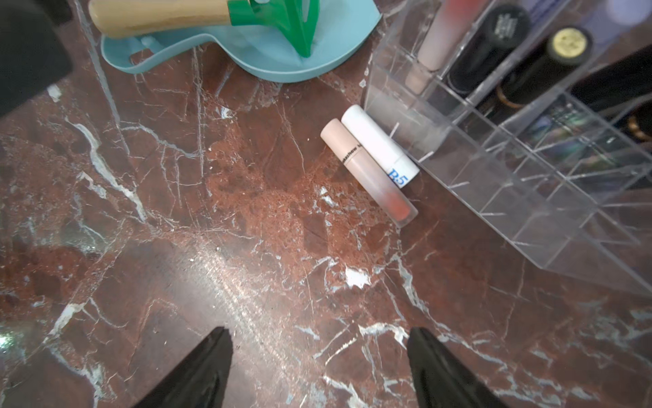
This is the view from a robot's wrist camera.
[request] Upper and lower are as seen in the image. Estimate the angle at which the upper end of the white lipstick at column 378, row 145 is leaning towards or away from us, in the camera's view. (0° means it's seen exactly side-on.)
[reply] 7° away from us.
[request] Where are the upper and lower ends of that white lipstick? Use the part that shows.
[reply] column 346, row 110 and column 410, row 180
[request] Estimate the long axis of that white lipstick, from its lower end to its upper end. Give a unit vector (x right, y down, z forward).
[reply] x=-0.67, y=-0.74, z=0.10
